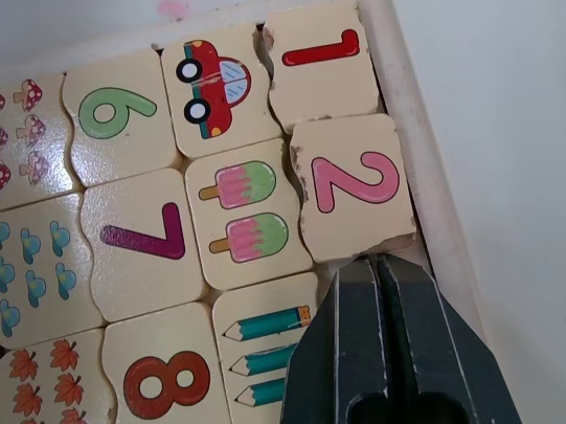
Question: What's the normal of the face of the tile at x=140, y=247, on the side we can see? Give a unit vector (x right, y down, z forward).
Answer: [-0.18, -0.21, -0.96]

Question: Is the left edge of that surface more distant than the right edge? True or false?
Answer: true

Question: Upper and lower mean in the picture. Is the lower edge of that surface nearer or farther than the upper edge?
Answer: nearer

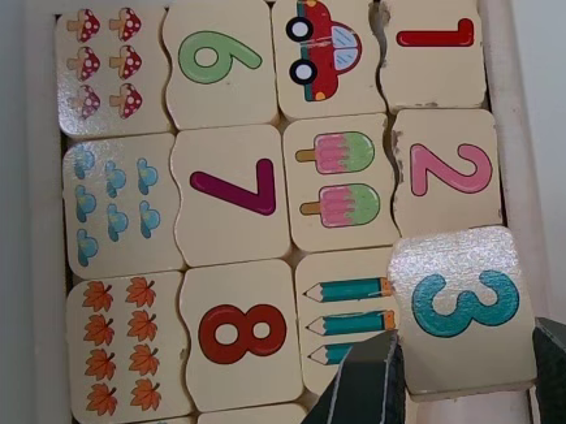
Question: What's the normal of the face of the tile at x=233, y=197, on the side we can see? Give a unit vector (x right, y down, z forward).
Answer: [-0.21, -0.27, -0.94]

